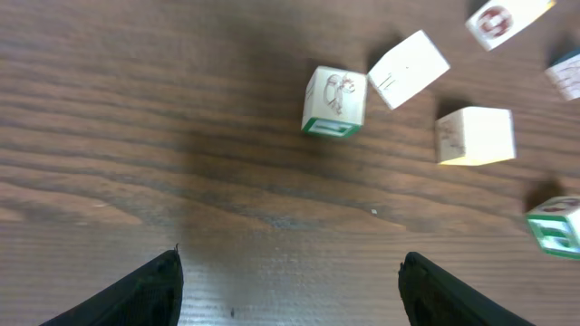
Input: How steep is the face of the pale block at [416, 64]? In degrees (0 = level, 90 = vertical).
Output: 3 deg
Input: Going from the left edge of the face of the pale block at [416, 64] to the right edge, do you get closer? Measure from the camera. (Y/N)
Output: N
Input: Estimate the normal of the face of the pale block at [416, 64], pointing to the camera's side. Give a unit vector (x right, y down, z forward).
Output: x=0.12, y=-0.13, z=-0.98
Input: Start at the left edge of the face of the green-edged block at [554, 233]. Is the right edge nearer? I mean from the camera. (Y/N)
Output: Y
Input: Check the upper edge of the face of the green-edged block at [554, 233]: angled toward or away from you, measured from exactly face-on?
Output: toward
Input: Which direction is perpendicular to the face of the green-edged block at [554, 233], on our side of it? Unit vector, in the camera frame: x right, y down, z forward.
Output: x=-0.91, y=0.36, z=-0.20
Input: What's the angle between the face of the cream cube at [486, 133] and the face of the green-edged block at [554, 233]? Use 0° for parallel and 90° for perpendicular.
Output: 88 deg
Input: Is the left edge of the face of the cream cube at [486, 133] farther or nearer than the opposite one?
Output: nearer
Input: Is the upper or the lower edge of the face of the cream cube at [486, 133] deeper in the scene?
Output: upper
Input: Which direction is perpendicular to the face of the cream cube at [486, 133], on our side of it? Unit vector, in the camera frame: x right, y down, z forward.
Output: x=0.10, y=-0.18, z=-0.98
